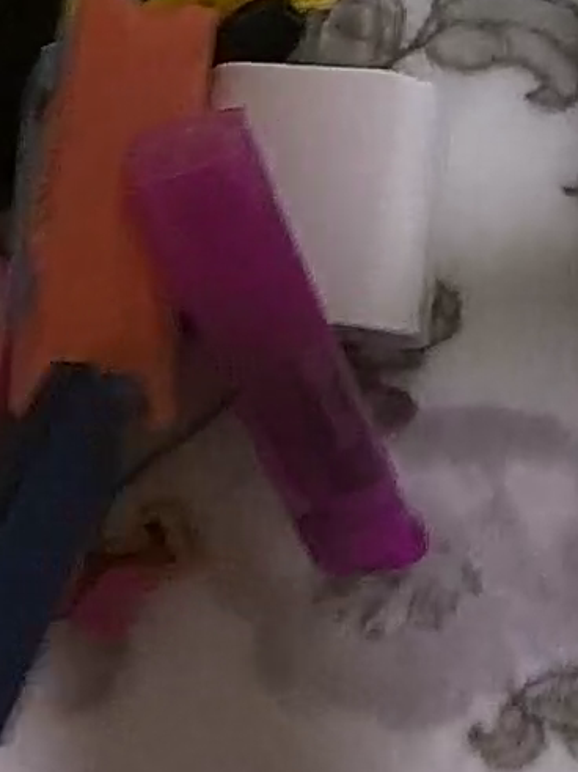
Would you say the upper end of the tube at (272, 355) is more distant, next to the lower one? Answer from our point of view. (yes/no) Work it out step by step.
Ends: upper (164, 128); lower (390, 577)
Axis, lower to upper (right, down, forward): [-0.39, -0.79, -0.48]
Result: no
